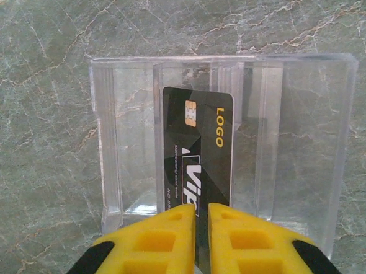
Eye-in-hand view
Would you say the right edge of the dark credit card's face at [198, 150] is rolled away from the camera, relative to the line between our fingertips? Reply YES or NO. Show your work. Normal (right, down, forward): (-0.73, 0.14, -0.67)
Line between the fingertips: (1.00, 0.00, -0.07)
Result: NO
